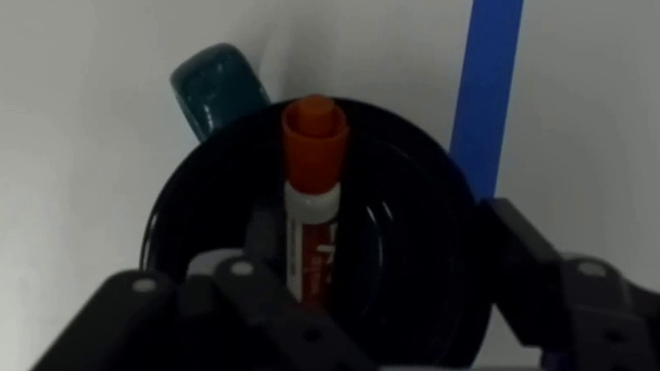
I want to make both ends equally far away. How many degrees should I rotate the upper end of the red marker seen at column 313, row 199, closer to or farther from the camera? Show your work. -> Ends: upper column 318, row 95; lower column 309, row 305
Axis, lower to upper (right, down, forward): [0.05, -0.73, -0.68]
Result: Turn it farther from the camera by 46 deg.
